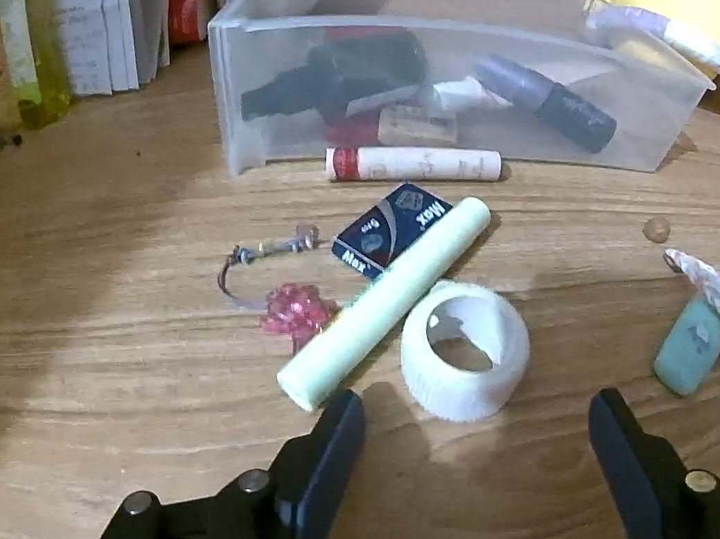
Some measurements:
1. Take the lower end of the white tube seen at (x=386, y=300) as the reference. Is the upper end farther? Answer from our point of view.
Yes
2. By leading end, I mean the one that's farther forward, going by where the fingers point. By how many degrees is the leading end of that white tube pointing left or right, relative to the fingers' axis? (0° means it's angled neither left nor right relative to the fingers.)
34 deg right
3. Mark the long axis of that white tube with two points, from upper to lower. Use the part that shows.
(x=484, y=203) and (x=293, y=400)
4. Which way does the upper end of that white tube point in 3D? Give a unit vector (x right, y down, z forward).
x=0.65, y=-0.59, z=0.48
